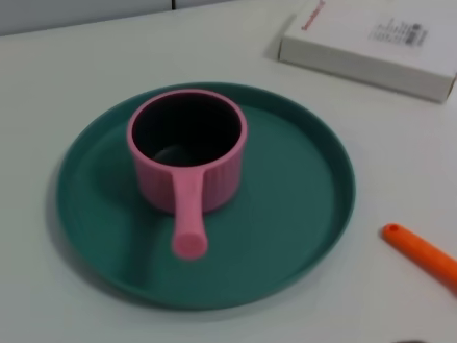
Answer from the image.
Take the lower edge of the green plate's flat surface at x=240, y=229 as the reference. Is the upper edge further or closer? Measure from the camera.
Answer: further
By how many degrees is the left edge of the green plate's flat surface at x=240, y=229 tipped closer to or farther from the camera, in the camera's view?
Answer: closer to the camera by 3°
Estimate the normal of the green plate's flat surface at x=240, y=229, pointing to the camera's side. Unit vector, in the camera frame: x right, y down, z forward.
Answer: (0.02, -0.69, -0.72)
